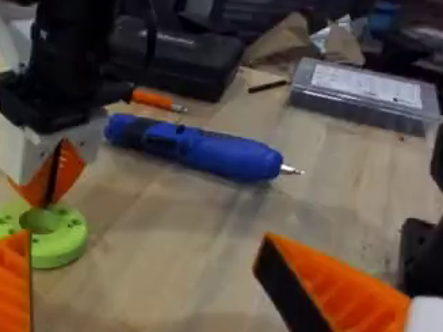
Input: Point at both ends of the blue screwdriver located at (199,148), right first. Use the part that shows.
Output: (300,176) and (107,123)
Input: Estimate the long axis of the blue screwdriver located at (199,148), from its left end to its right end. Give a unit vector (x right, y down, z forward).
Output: x=0.95, y=0.30, z=-0.09
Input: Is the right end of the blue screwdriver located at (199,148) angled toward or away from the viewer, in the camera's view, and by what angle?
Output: Toward the viewer by 8 deg.
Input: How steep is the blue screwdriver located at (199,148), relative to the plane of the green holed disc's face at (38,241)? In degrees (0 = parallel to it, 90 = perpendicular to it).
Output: 2 deg.
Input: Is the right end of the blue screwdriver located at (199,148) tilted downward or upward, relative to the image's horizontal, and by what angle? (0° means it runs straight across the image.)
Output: Downward by 15 deg.
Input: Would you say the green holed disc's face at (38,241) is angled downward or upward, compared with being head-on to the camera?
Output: Upward.
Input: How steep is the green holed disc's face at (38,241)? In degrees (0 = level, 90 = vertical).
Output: 1 deg.
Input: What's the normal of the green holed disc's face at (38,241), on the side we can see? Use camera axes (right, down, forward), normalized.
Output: x=0.27, y=-0.85, z=-0.46
